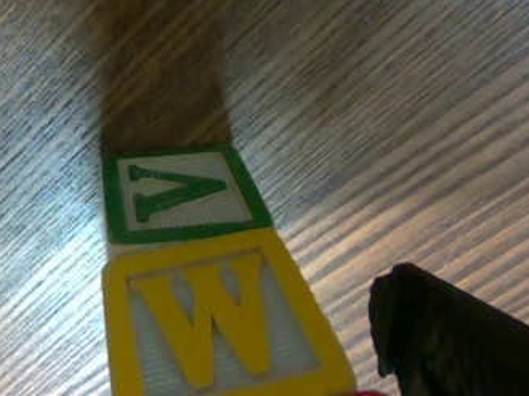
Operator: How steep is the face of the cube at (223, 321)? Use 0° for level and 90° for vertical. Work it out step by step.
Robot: Normal (right, down, forward): (0.13, -0.77, -0.63)
Up: (0.29, 0.60, -0.75)
Result: 87°.
